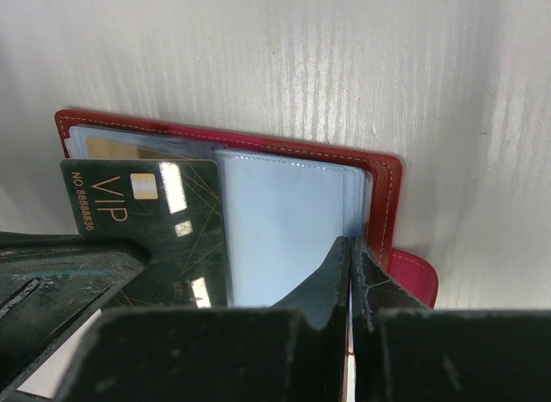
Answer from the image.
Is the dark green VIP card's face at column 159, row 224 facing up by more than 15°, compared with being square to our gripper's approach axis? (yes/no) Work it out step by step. Normal (right, down, forward): x=0.02, y=0.42, z=-0.91
Fingers: x=0.13, y=-0.77, z=0.62
Result: yes
